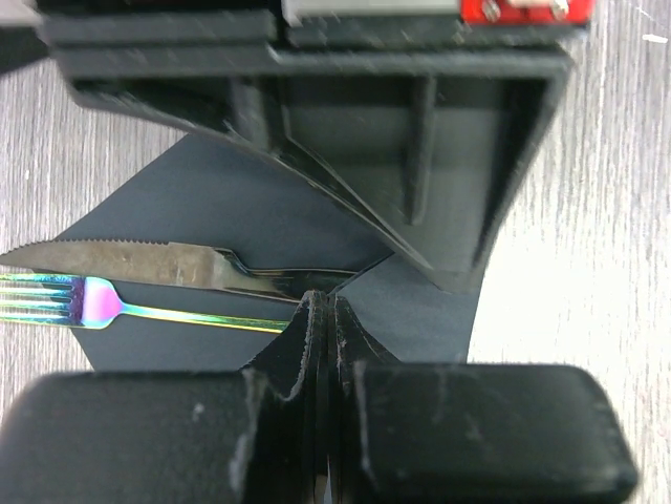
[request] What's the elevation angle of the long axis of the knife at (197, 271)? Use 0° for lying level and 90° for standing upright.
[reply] 1 degree
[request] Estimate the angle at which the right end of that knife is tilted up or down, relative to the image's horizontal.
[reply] down by 7 degrees
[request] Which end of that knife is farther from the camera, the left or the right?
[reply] the left end
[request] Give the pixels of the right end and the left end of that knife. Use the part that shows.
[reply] (352, 290) and (2, 246)
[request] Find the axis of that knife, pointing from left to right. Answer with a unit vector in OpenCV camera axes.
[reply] [0.98, 0.11, -0.13]
